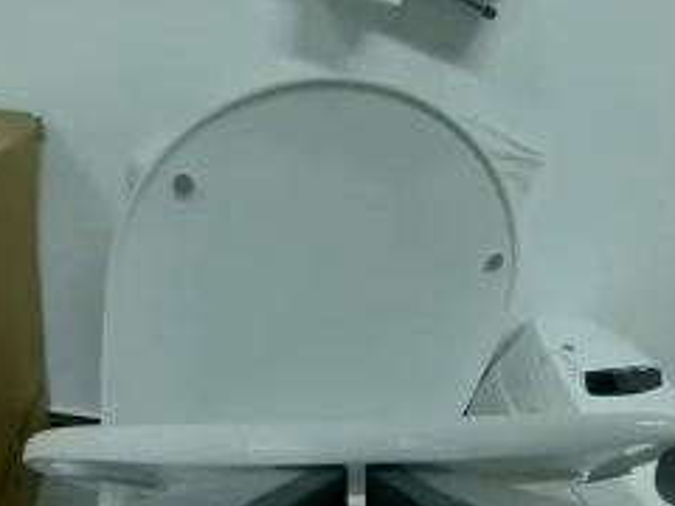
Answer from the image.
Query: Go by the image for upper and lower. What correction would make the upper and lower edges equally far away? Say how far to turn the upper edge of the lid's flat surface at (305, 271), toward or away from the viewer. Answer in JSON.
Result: {"turn": "away", "degrees": 25}
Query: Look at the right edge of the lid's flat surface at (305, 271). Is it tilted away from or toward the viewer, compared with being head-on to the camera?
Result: away
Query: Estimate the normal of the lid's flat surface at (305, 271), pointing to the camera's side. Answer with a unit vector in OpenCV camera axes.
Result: x=0.21, y=0.37, z=-0.90
